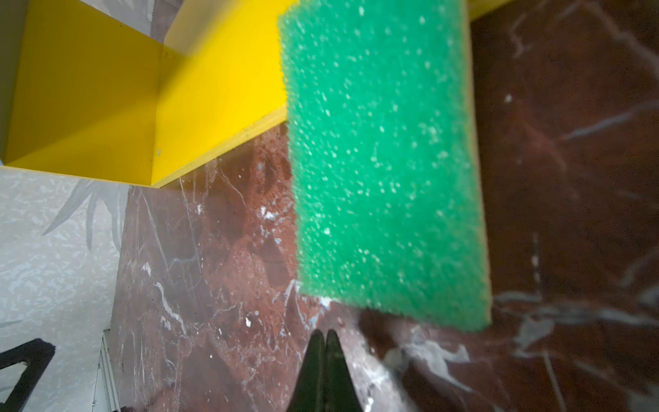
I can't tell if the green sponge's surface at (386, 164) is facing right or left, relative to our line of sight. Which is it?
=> left
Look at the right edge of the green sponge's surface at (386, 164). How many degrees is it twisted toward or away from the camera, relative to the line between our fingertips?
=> 40° toward
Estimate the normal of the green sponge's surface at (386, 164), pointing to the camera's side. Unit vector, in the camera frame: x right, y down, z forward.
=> (-0.61, 0.03, -0.79)
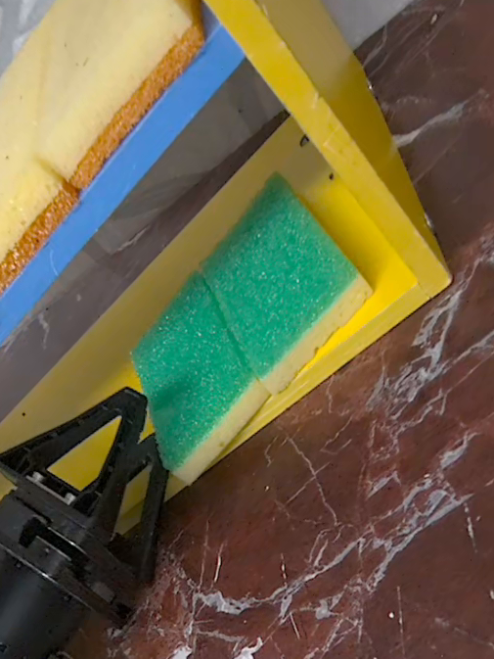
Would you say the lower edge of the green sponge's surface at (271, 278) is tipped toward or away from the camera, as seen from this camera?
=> toward
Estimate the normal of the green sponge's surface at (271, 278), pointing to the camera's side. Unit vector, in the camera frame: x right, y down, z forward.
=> (-0.67, -0.50, -0.55)
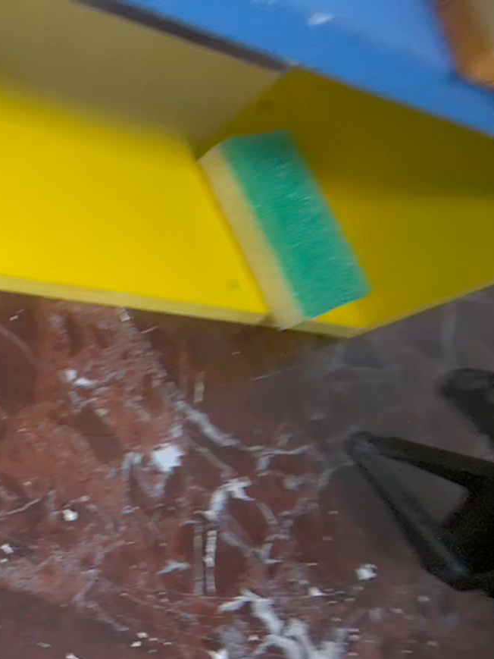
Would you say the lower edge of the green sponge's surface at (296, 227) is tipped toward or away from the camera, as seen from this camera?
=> toward
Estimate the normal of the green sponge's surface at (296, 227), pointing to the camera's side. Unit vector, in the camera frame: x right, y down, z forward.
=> (0.78, -0.34, -0.52)
